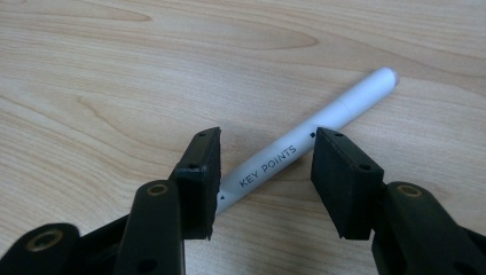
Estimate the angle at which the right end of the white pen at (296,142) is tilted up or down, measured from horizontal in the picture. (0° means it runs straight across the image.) 35 deg up.
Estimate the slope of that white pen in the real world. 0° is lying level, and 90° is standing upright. 1 deg.
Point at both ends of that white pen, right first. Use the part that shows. (394,72) and (210,203)
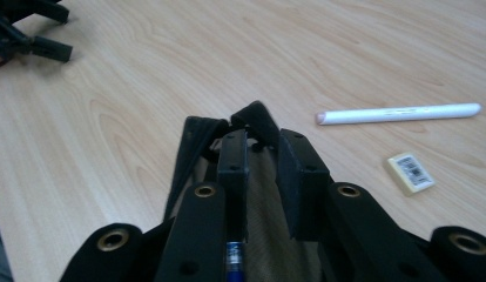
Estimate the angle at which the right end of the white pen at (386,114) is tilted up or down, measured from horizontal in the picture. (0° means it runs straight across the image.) 3 deg up.
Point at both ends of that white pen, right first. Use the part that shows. (480,109) and (316,118)
